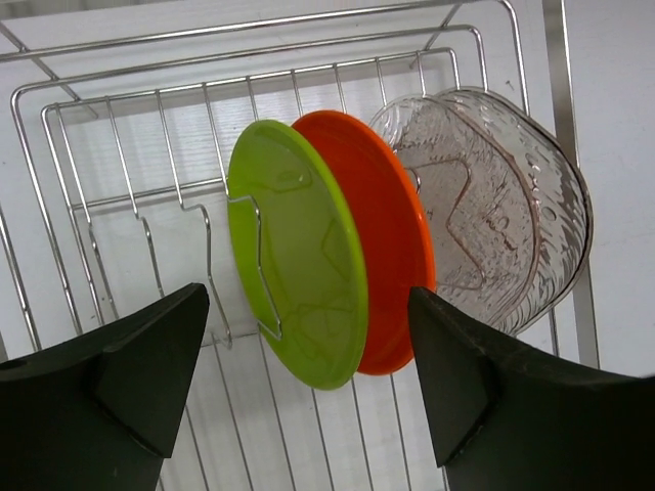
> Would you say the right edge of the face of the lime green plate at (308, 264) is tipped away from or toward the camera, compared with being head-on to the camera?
Toward
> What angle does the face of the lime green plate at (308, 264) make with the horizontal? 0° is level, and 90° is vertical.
67°
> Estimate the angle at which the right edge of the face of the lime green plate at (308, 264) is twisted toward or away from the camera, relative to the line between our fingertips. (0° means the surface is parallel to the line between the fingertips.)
Toward by 55°
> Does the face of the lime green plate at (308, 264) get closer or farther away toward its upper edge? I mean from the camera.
Closer
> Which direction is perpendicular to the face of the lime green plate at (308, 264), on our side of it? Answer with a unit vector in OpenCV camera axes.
(-0.82, 0.20, -0.54)
